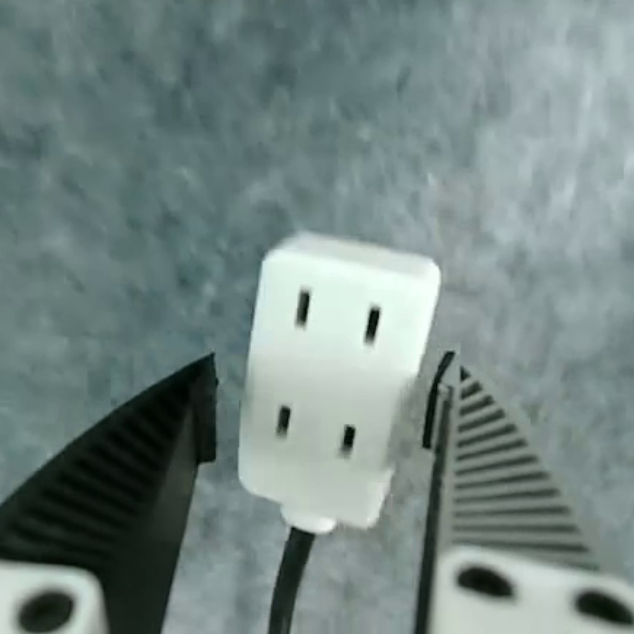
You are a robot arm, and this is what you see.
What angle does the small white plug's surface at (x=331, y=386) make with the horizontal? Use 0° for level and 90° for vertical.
10°.
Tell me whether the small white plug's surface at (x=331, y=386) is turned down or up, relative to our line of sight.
Down.
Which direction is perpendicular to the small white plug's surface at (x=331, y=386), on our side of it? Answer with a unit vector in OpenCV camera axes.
x=-0.12, y=0.31, z=-0.94
